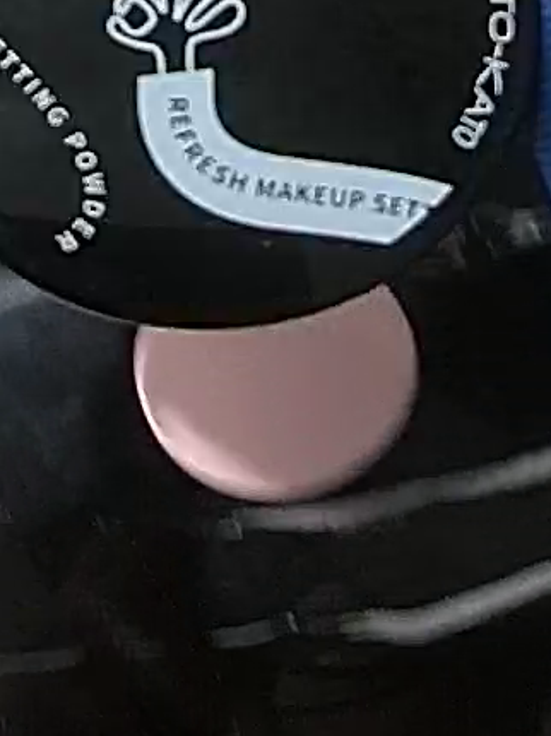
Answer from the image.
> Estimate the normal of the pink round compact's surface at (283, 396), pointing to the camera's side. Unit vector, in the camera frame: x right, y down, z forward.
(0.11, 0.02, -0.99)
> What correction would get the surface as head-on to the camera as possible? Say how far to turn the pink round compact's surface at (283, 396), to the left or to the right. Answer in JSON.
{"turn": "left", "degrees": 7}
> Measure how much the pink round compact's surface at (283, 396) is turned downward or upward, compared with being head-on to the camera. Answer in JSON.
{"direction": "down", "degrees": 3}
